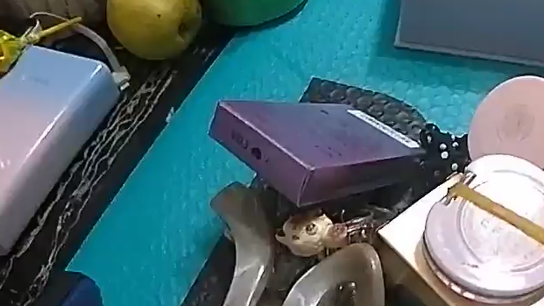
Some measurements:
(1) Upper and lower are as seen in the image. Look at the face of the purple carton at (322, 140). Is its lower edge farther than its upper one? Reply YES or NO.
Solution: NO
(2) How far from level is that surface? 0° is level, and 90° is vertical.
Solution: 38°
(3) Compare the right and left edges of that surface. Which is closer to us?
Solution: left
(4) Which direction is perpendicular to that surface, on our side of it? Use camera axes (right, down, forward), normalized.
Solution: x=0.36, y=-0.85, z=-0.39
